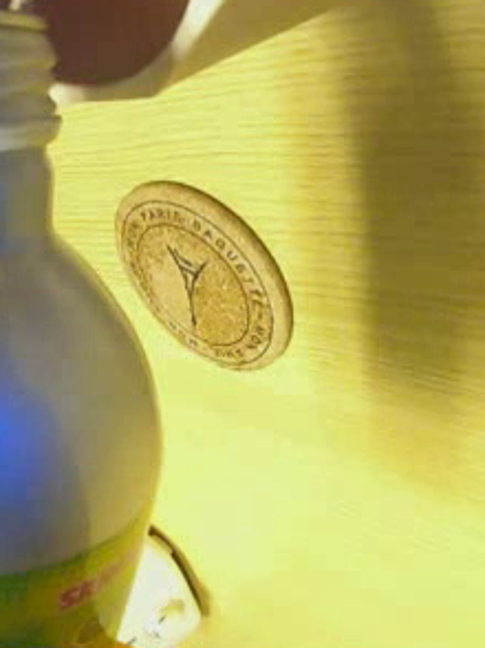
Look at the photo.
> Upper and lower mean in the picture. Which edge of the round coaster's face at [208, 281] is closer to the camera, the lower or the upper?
Upper.
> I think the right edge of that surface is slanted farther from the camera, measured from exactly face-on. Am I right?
No.
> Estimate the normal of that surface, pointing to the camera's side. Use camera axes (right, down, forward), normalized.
x=-0.62, y=0.56, z=-0.56
